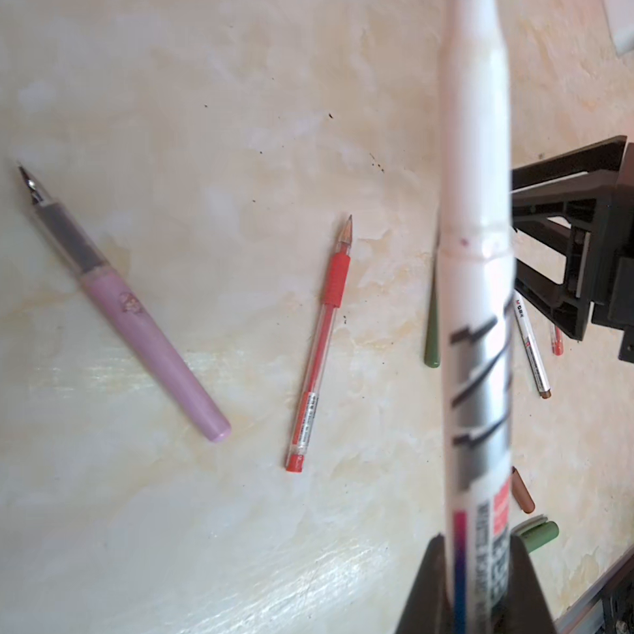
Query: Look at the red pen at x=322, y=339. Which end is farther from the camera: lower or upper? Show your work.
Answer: Ends: upper x=350, y=216; lower x=292, y=471
Axis, lower to upper (right, down, forward): [0.22, -0.95, 0.23]
Result: upper
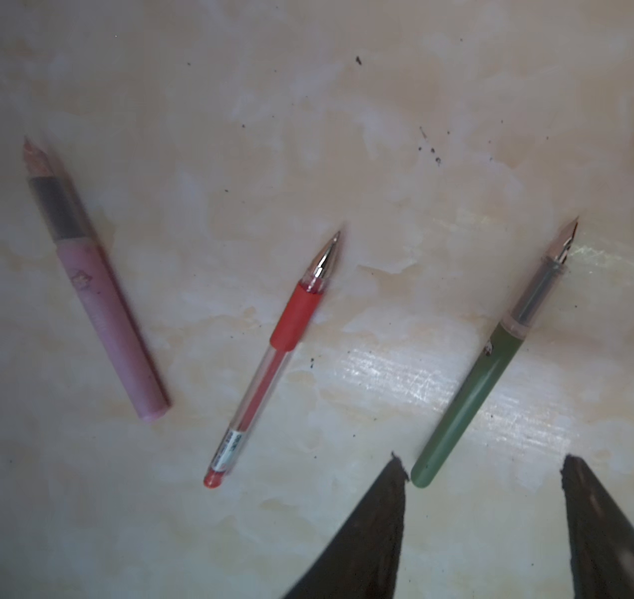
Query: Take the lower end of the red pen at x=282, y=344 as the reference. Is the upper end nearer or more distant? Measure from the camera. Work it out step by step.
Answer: Ends: upper x=339, y=232; lower x=209, y=487
Axis, lower to upper (right, down, forward): [0.39, -0.79, -0.48]
Result: nearer
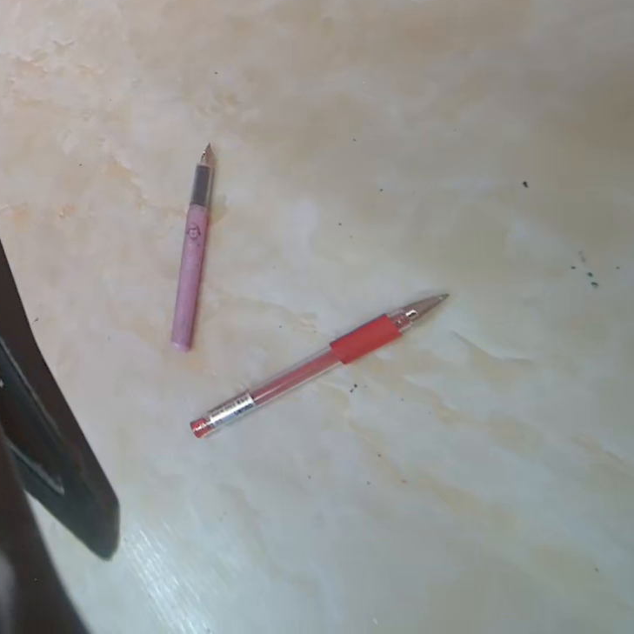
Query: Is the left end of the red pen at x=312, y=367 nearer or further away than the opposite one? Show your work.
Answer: Ends: left x=192, y=430; right x=447, y=295
Axis, right to left (right, down, forward): [-0.83, 0.55, 0.14]
Result: further away
